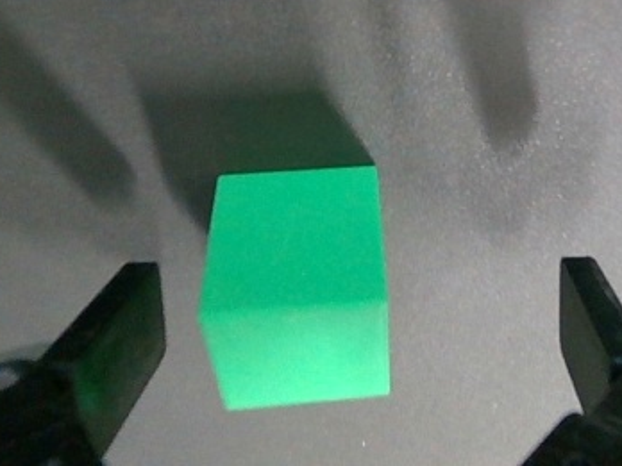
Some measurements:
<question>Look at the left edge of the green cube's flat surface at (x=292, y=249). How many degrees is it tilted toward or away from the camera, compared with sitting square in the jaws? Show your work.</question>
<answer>Normal (right, down, forward): [-0.10, -0.57, -0.82]
Line between the fingertips: [0.99, 0.00, -0.14]
Result: 1° toward</answer>
